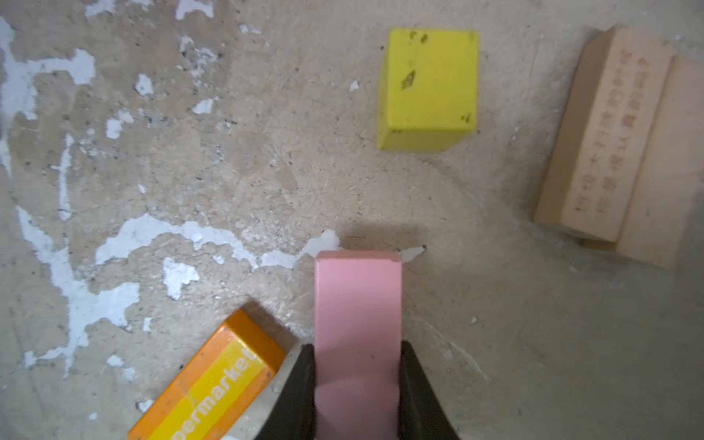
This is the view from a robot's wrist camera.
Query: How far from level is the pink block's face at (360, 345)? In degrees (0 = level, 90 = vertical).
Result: 3 deg
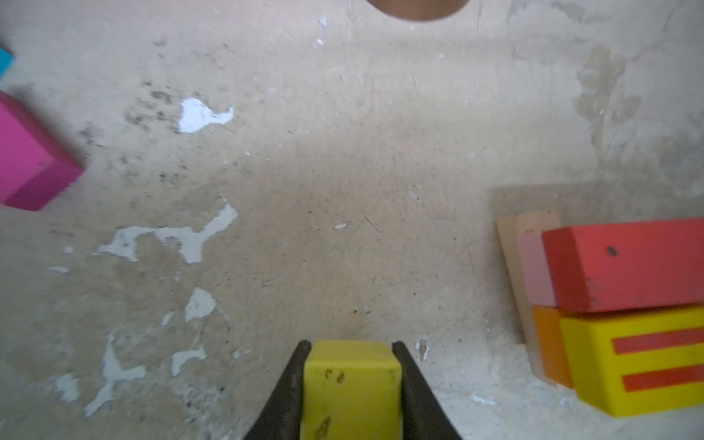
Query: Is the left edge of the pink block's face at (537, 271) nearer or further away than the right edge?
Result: further away
